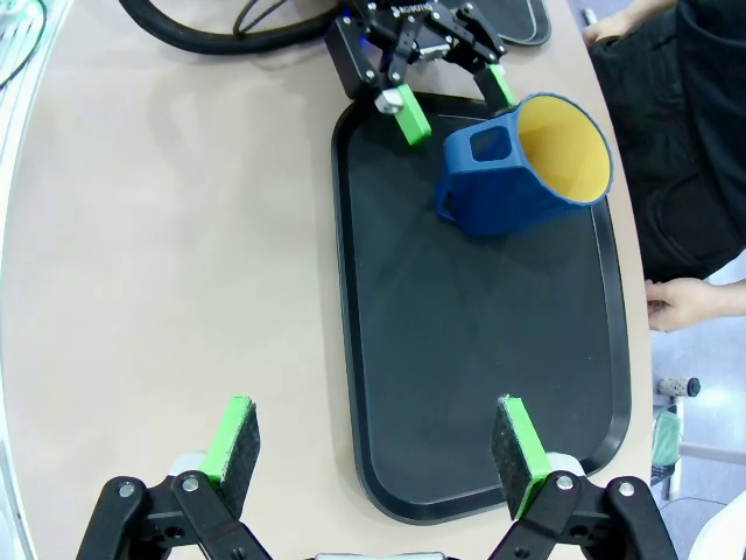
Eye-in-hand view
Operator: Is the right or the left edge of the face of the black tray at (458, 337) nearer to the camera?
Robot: Left.
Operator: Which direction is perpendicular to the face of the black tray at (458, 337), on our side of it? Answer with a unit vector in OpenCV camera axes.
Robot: [0.23, -0.17, -0.96]
